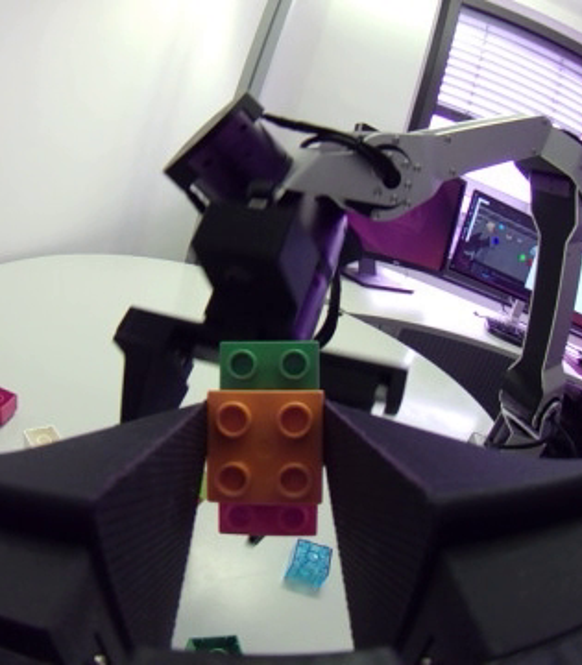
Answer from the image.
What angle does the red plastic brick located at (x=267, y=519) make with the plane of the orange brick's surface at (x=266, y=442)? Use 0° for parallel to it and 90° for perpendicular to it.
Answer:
4 deg
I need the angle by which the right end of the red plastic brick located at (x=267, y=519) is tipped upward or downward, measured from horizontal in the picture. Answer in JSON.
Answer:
{"direction": "down", "degrees": 2}
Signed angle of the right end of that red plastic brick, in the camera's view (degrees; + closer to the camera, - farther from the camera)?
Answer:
0
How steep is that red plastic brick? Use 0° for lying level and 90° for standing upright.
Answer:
15 deg
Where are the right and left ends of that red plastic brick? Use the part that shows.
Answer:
(x=316, y=520) and (x=218, y=516)
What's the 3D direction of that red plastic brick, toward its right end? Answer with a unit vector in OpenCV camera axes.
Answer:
x=1.00, y=0.03, z=0.04
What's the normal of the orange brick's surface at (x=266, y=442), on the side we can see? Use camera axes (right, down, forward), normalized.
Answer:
x=-0.02, y=-0.15, z=-0.99
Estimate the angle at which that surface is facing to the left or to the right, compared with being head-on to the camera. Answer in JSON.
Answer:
{"direction": "left", "degrees": 4}
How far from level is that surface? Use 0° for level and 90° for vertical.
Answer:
62 deg
